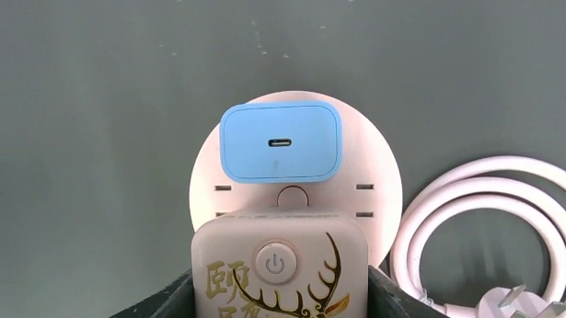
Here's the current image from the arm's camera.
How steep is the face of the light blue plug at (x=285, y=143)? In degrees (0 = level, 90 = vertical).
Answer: 3°
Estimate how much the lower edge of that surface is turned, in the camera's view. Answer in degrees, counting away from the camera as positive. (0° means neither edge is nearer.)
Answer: -5
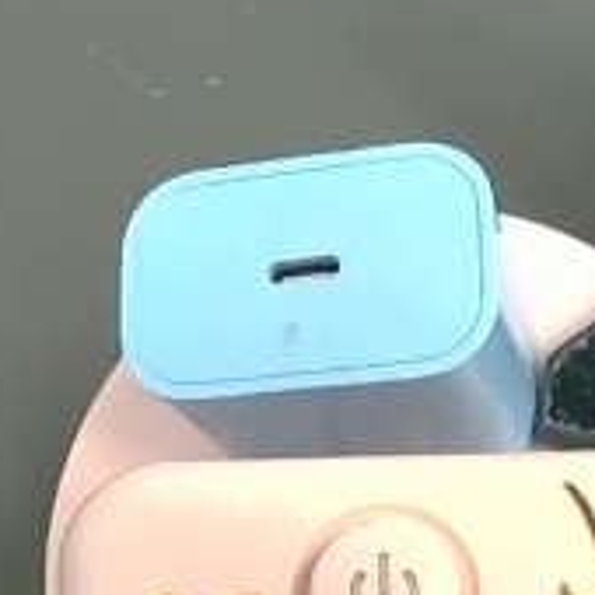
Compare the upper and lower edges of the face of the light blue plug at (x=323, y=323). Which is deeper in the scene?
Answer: upper
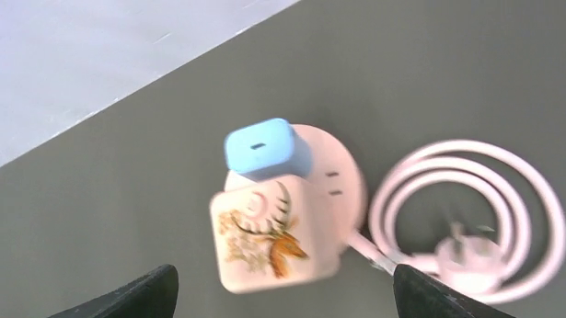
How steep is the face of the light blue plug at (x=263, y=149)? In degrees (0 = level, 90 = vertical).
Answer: 0°
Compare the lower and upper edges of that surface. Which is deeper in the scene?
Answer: upper
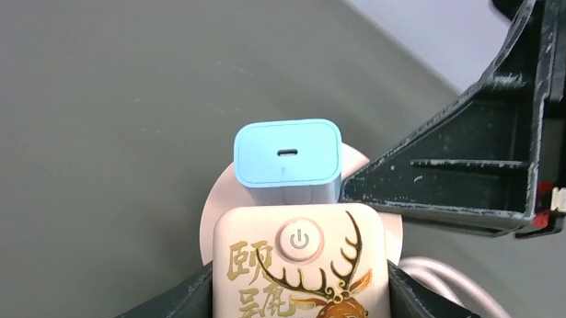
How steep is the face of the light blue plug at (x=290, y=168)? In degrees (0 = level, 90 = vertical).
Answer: 32°
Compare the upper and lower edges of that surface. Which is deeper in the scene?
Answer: upper
